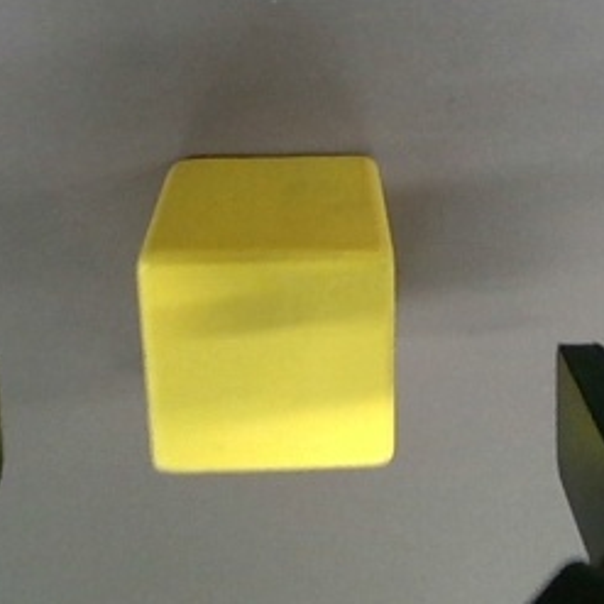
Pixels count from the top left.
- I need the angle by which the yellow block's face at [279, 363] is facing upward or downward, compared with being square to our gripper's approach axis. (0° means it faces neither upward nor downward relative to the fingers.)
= downward by 5°
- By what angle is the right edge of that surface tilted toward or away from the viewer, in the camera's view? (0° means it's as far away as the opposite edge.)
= toward the viewer by 3°
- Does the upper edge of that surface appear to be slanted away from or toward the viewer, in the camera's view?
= toward the viewer
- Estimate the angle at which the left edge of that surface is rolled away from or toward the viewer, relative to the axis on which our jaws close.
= 0°
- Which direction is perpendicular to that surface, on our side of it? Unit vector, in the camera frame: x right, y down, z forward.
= x=-0.03, y=0.47, z=-0.88
